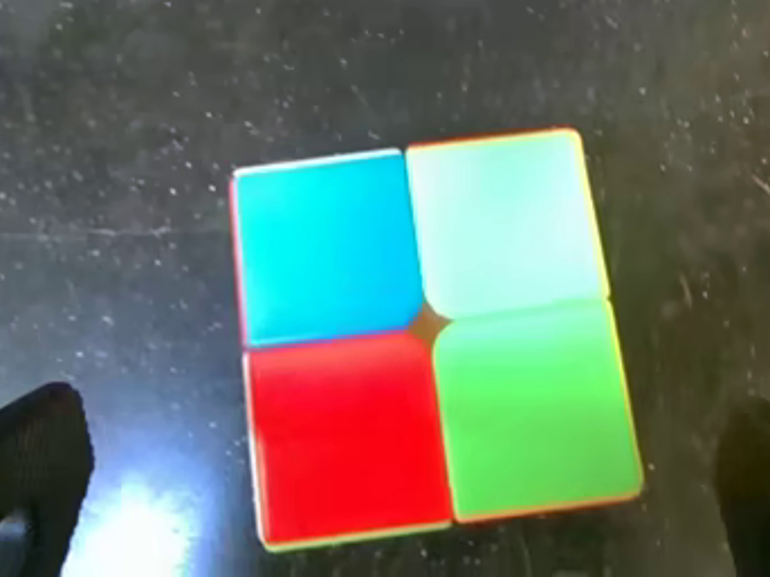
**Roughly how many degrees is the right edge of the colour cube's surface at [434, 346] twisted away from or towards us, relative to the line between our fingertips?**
0°.

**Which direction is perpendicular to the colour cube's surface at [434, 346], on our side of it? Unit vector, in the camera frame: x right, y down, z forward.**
x=-0.04, y=-0.08, z=-1.00

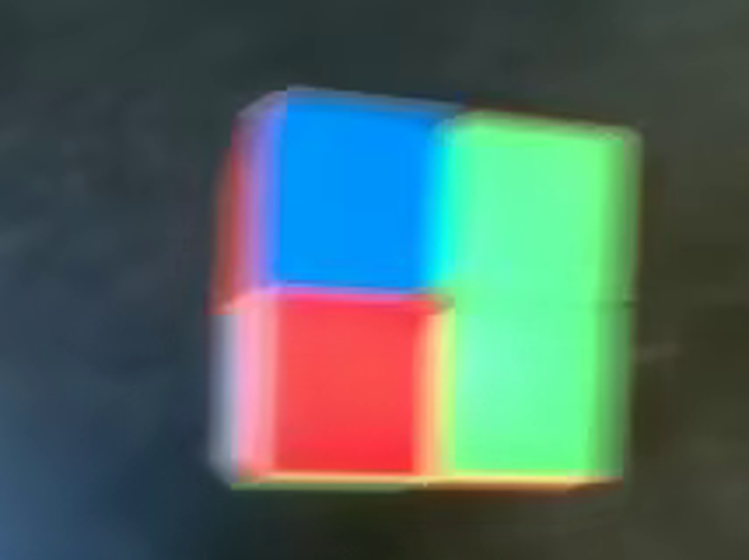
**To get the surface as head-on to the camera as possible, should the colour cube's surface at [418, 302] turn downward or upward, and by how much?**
Turn it downward by 6°.

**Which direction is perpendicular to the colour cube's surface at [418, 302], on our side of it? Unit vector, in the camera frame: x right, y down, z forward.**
x=0.17, y=-0.13, z=-0.98

